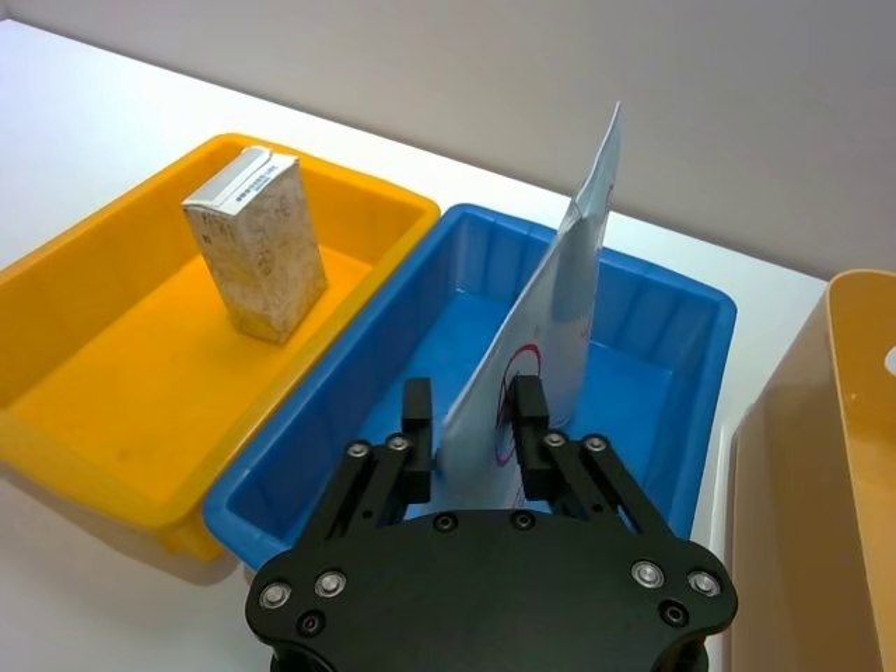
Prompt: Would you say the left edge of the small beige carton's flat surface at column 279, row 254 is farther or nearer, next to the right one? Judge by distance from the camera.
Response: Nearer

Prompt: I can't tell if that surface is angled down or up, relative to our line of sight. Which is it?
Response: Down

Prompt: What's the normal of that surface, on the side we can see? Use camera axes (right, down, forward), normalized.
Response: x=0.93, y=0.27, z=-0.26

